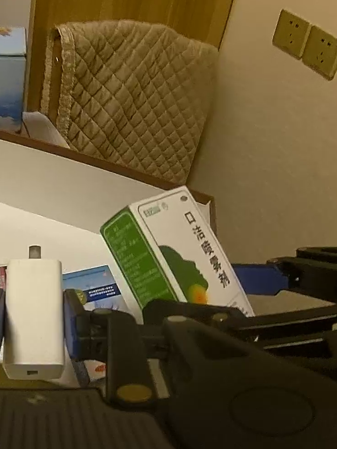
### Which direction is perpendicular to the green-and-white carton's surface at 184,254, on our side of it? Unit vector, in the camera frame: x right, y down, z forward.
x=0.60, y=-0.40, z=-0.69

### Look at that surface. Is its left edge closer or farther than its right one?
Closer

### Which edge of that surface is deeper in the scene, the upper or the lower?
The upper edge

